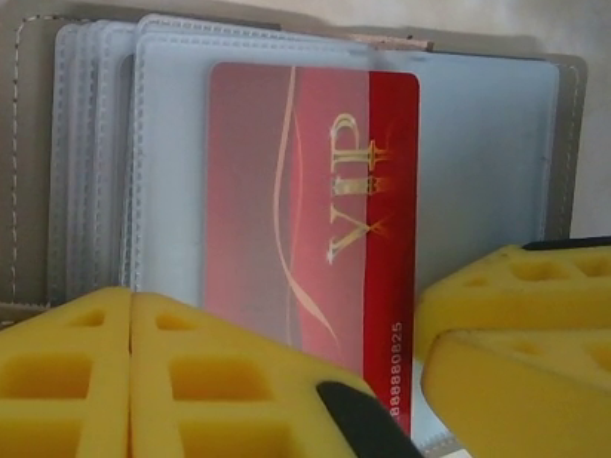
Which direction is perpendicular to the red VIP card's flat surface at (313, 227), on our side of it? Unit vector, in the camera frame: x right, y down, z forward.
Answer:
(0.68, 0.19, -0.71)
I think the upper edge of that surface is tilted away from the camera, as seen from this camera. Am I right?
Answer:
no
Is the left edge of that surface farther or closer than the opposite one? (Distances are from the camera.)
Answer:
closer
